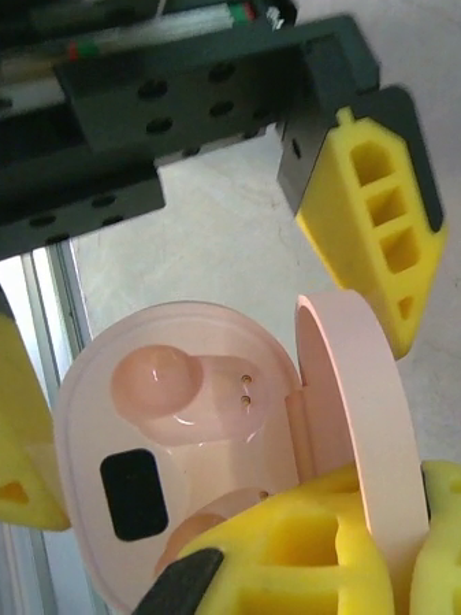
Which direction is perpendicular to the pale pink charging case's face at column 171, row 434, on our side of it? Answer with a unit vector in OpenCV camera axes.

(0.08, 0.04, -1.00)

